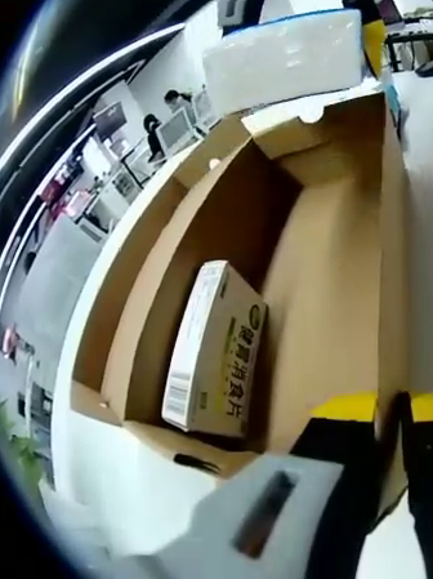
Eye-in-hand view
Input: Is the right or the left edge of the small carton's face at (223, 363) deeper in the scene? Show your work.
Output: Normal (right, down, forward): [0.70, -0.04, -0.71]
Result: right
